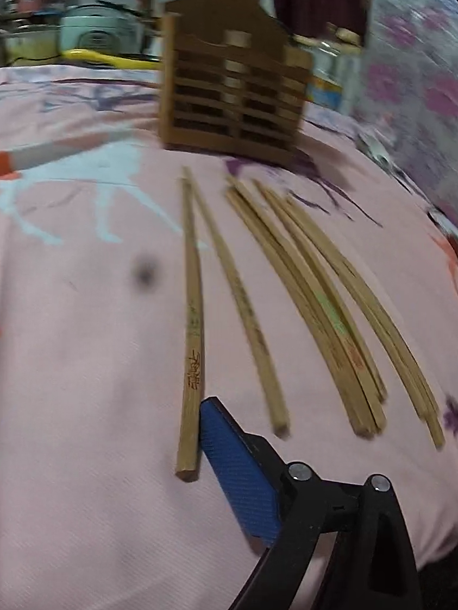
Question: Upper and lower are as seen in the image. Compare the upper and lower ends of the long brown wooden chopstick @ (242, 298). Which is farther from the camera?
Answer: upper

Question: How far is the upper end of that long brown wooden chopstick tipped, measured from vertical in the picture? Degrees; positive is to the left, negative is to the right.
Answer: 21

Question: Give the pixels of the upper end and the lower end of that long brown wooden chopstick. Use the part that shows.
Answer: (182, 169) and (282, 434)

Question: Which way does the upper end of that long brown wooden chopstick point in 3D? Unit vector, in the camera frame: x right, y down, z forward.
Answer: x=-0.26, y=-0.74, z=0.61

